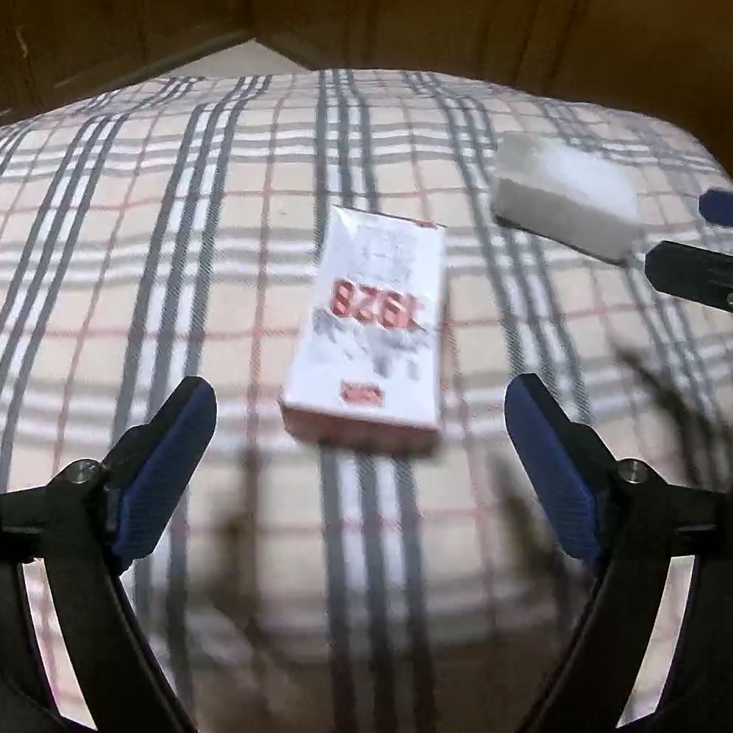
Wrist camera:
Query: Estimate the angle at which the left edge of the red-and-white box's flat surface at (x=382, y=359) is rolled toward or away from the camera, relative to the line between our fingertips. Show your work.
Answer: Normal (right, down, forward): [0.13, -0.43, -0.89]
Line between the fingertips: [1.00, 0.00, 0.03]
Result: Toward the camera by 6 deg.
